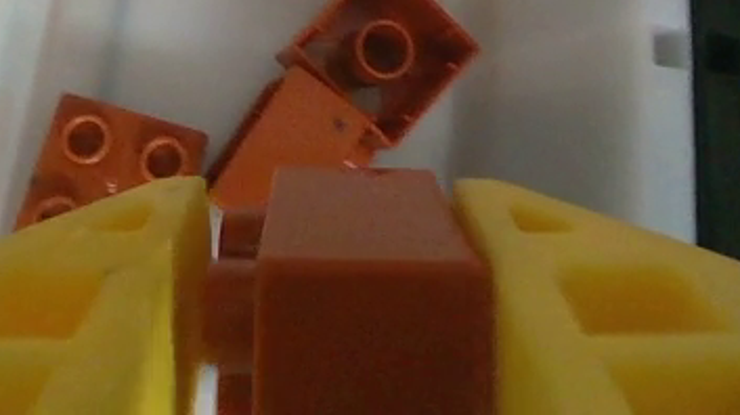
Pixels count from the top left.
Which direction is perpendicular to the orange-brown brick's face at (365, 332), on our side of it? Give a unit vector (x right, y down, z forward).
[0.04, 0.27, -0.96]
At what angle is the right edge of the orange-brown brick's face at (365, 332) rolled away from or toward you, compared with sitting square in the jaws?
toward by 1°
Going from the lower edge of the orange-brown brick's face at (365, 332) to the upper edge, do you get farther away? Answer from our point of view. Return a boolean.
false
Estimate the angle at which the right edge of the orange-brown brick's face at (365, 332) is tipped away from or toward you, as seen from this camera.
away by 2°
